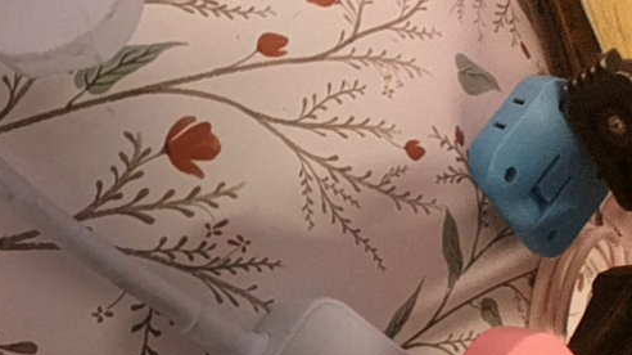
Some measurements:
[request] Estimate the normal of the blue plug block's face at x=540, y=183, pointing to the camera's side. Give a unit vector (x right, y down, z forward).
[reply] x=0.14, y=0.33, z=-0.93
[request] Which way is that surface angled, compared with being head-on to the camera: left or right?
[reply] right
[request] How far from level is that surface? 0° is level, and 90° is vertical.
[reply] 36 degrees
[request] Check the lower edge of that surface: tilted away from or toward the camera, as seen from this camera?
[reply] away from the camera
